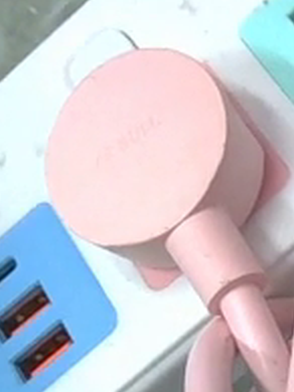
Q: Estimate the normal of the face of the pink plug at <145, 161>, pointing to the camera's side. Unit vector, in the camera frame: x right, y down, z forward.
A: (-0.46, -0.33, -0.83)
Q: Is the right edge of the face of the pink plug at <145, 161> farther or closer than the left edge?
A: Closer.
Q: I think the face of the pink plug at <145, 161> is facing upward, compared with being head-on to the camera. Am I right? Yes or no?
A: Yes.
